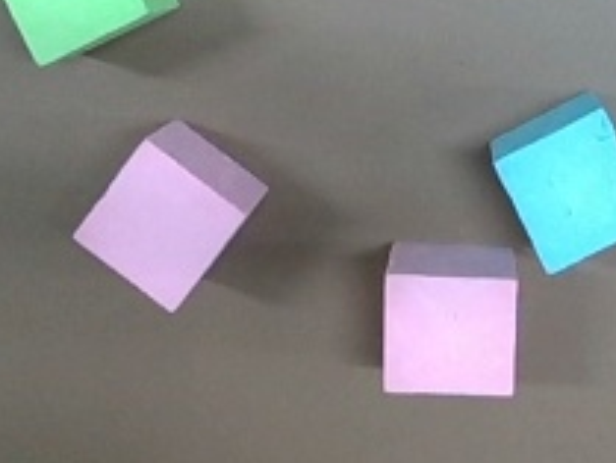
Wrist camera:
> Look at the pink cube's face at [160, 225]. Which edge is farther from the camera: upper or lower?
lower
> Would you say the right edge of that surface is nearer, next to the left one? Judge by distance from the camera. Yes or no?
yes
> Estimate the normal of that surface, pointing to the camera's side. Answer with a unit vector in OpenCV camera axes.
x=-0.16, y=0.24, z=-0.96
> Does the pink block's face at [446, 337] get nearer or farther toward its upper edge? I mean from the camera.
nearer
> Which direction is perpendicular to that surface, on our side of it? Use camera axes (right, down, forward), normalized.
x=-0.16, y=0.23, z=-0.96
